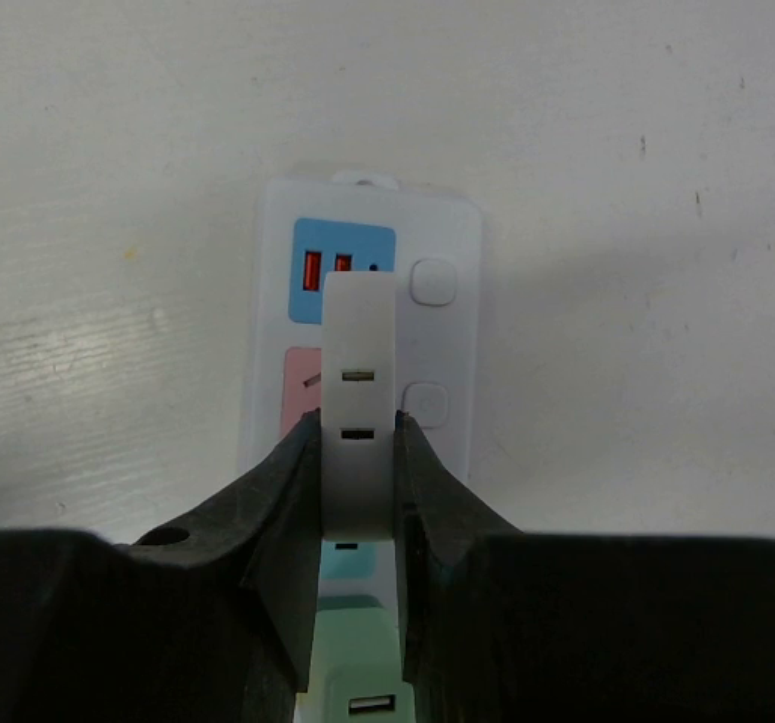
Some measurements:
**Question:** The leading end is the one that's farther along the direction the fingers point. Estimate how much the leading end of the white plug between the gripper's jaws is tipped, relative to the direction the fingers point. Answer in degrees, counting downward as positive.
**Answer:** -39

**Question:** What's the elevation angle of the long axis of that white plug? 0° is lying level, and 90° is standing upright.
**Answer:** 1°

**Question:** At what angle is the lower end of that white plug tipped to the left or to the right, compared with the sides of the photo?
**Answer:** 0°

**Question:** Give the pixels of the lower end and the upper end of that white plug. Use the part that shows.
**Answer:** column 355, row 541 and column 357, row 271

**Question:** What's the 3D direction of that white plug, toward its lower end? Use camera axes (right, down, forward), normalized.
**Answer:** [-0.01, 1.00, -0.01]

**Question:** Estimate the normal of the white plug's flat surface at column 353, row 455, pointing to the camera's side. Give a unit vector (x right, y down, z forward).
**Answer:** [0.13, 0.05, -0.99]

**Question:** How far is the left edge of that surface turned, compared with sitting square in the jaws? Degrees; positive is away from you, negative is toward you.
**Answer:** -8

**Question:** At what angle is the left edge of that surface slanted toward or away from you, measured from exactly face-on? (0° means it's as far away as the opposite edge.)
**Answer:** 4° toward me

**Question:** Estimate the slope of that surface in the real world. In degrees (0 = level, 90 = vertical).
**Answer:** 7°

